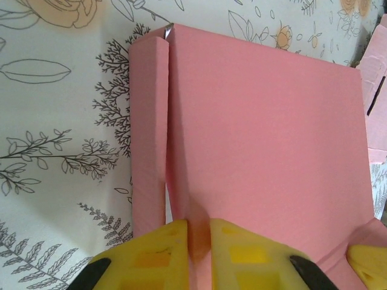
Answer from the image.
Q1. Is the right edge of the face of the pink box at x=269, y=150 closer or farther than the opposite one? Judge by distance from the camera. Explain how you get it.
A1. Normal (right, down, forward): [0.59, 0.00, -0.81]
Result: Farther

